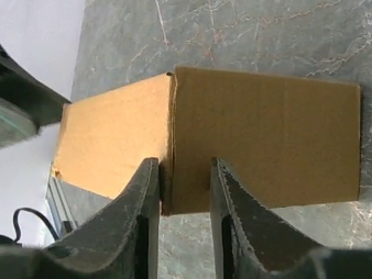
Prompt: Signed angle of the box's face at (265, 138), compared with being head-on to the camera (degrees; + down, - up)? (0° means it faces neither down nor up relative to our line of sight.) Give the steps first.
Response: Normal (right, down, forward): (0.45, 0.05, -0.89)
Result: 3

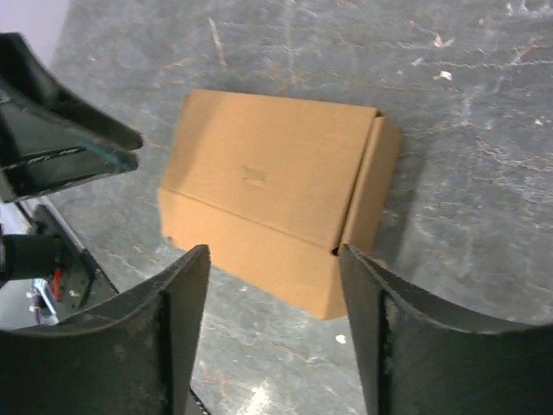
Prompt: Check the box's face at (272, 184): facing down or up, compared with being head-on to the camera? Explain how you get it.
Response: Normal (right, down, forward): (-0.52, -0.13, -0.84)
Result: Up

